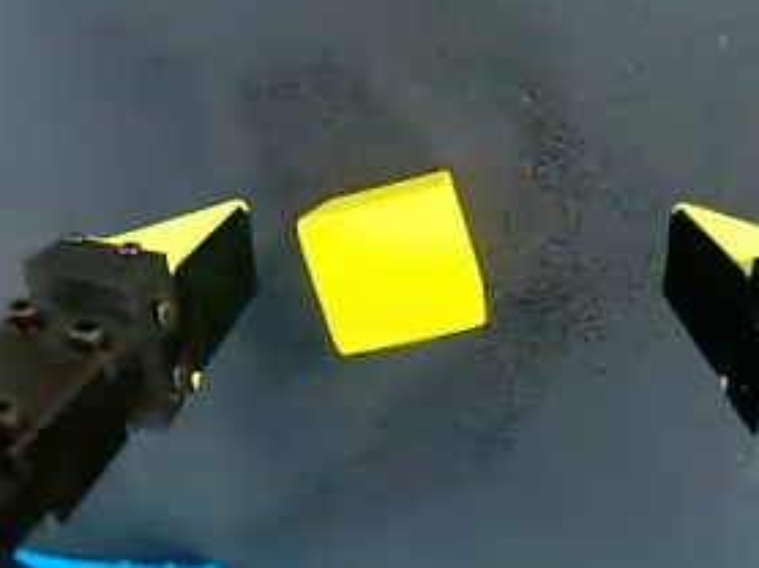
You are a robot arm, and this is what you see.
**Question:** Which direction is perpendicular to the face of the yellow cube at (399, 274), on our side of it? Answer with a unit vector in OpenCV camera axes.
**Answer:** [-0.06, 0.35, -0.93]

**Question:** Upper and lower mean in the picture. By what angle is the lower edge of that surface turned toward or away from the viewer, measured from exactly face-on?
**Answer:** away by 20 degrees

